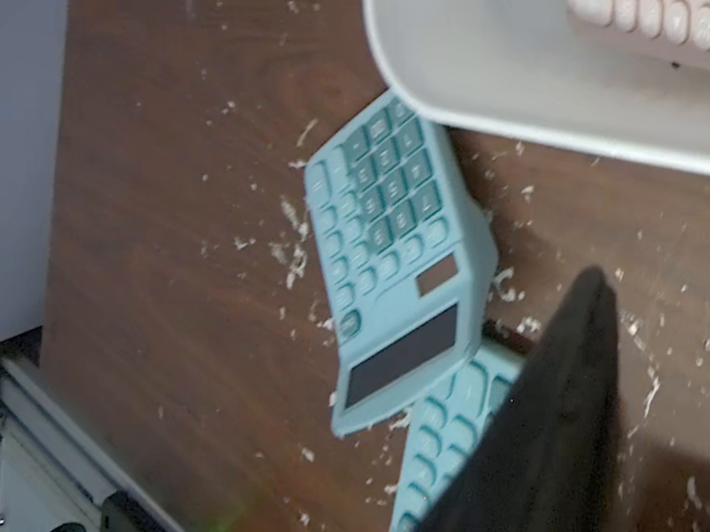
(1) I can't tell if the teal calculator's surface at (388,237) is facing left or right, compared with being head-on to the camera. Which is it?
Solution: left
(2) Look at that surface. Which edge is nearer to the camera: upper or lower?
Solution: the upper edge
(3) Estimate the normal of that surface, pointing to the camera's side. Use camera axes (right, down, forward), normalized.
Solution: x=-0.81, y=0.19, z=-0.55
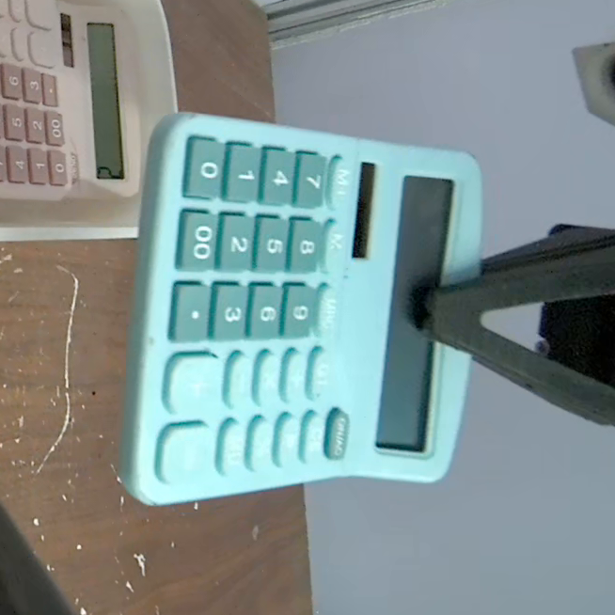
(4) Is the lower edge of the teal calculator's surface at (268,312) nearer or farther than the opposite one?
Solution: farther
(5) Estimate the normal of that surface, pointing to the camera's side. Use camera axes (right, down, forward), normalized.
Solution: x=0.83, y=0.21, z=-0.51
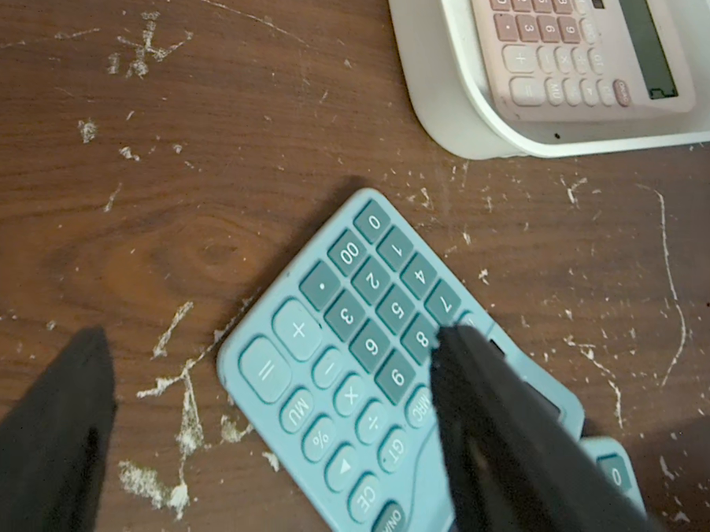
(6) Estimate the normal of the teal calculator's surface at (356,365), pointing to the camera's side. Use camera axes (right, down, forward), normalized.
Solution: x=0.40, y=-0.16, z=-0.90
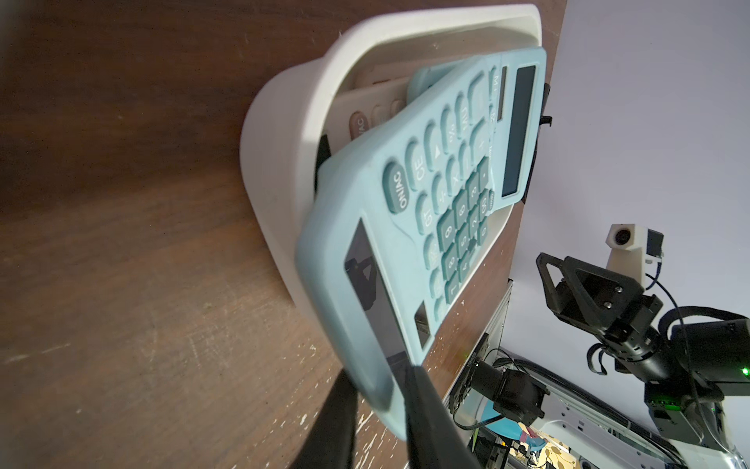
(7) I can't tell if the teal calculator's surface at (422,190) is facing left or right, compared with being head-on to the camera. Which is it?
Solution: right
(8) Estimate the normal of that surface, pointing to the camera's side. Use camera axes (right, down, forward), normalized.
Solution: x=0.79, y=0.13, z=-0.60
